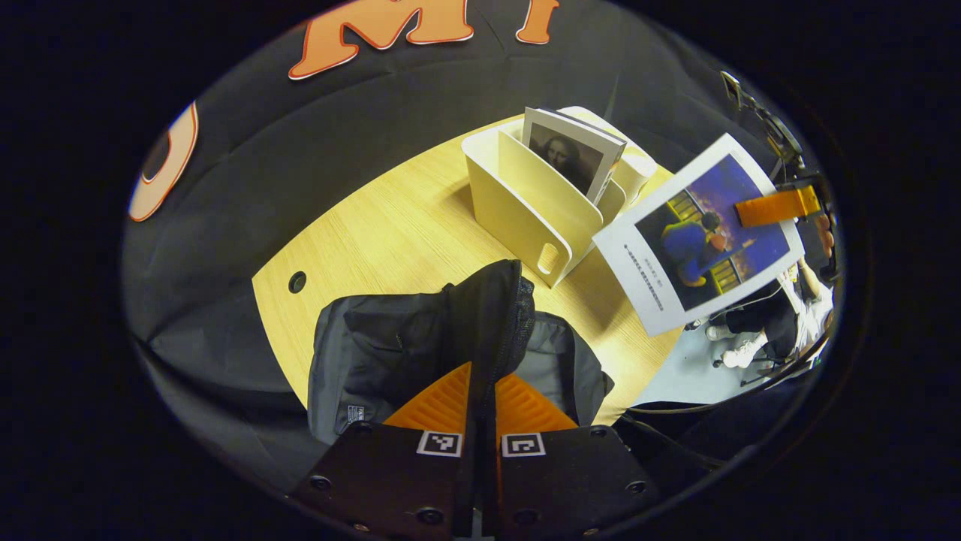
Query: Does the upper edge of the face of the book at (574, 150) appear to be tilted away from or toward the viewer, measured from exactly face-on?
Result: Toward the viewer.
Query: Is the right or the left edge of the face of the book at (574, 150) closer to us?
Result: The right edge.
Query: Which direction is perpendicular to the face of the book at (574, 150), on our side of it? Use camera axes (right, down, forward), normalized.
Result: [-0.75, 0.58, -0.31]
